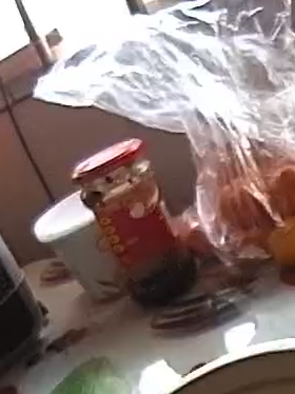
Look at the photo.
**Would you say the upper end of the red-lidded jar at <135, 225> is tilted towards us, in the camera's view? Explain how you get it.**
Ends: upper <99, 151>; lower <173, 299>
Axis, lower to upper (right, down, forward): (-0.43, -0.86, -0.27)
Result: Yes

